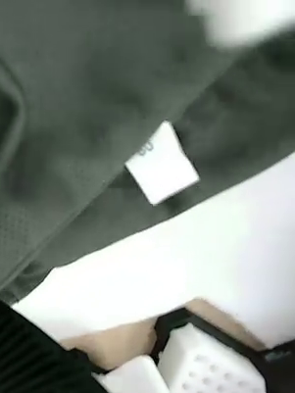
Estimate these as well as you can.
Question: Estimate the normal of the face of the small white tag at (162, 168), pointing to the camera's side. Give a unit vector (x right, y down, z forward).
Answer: (0.40, 0.35, -0.85)

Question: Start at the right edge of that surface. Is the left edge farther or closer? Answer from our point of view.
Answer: Closer

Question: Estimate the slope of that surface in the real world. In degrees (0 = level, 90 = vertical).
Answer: 4°

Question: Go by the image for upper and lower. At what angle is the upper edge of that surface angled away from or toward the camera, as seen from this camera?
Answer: 19° toward the camera

